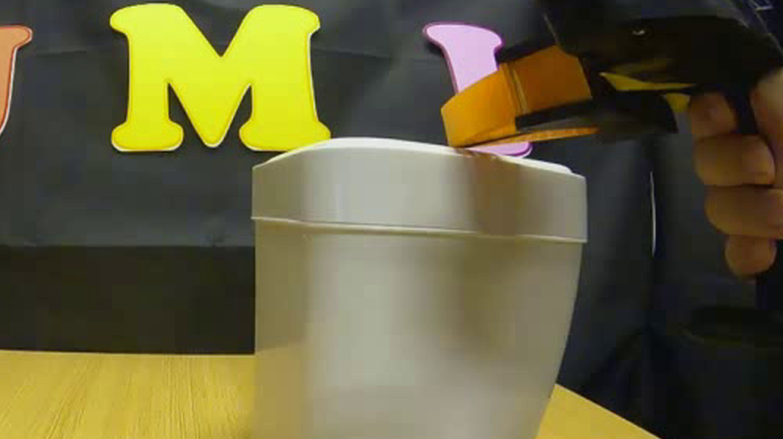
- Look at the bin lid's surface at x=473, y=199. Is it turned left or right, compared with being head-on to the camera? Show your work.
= Normal (right, down, forward): x=0.43, y=0.00, z=-0.90
Result: right
